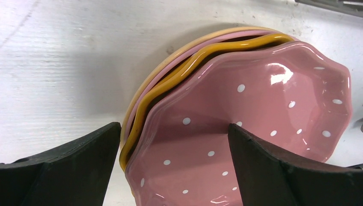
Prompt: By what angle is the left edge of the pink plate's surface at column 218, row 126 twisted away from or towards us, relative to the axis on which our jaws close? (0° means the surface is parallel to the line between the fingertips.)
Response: Towards by 15°

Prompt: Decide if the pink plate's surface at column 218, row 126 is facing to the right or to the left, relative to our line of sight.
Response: Right

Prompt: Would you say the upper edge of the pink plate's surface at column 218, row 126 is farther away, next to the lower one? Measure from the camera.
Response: Nope

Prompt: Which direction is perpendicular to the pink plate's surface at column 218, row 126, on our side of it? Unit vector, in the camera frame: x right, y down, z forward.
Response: (0.26, 0.46, -0.85)

